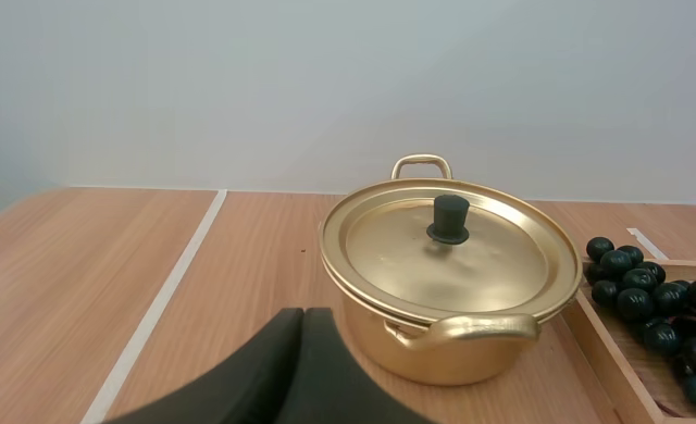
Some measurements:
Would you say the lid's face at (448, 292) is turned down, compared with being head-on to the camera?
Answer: No.
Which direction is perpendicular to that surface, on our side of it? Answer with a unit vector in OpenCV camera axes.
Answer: [0.01, -0.87, -0.50]
